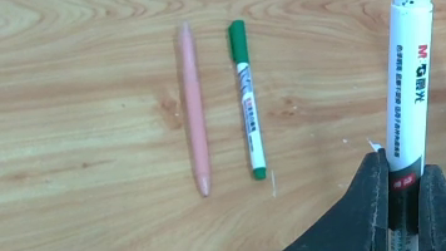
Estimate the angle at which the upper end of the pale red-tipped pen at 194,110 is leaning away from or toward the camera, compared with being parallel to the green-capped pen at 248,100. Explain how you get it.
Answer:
Ends: upper 184,23; lower 205,196
Axis, lower to upper (right, down, forward): [-0.13, -0.94, 0.33]
Other ends: upper 235,20; lower 261,179
Other axis, lower to upper: [-0.13, -0.91, 0.39]
Result: 4 degrees toward the camera.
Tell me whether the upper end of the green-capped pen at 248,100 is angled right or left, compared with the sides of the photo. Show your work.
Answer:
Ends: upper 235,20; lower 261,179
Result: Left.
